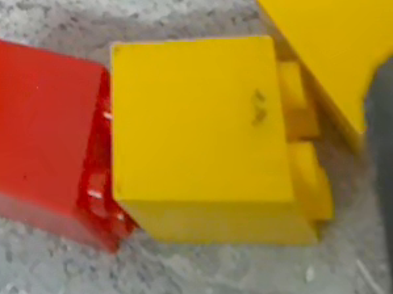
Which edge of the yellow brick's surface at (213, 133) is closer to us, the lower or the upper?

Lower.

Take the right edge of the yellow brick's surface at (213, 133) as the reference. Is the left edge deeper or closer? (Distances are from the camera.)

Deeper.

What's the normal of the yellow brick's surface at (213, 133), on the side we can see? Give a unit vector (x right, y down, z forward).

x=-0.24, y=-0.27, z=-0.93

